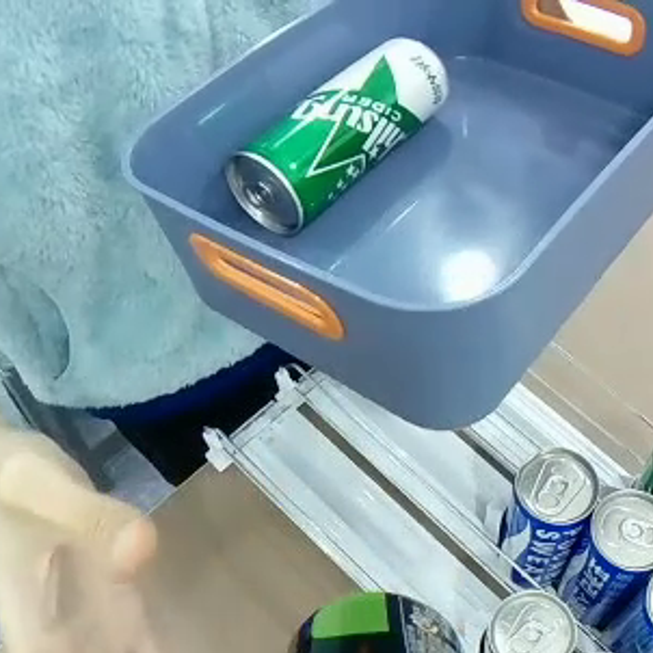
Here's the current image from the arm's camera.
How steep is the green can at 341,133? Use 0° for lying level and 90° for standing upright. 2 degrees
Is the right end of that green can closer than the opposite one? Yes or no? No
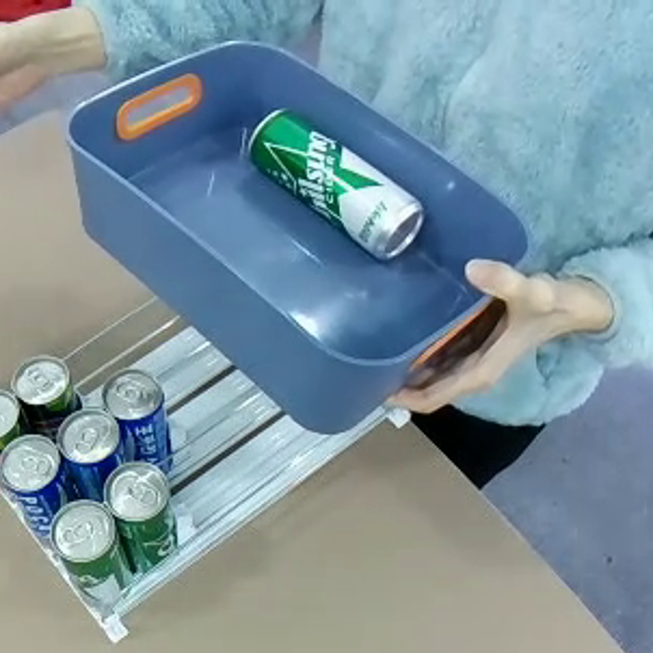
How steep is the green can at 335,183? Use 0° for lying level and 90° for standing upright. 1 degree
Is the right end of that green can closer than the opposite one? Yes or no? Yes
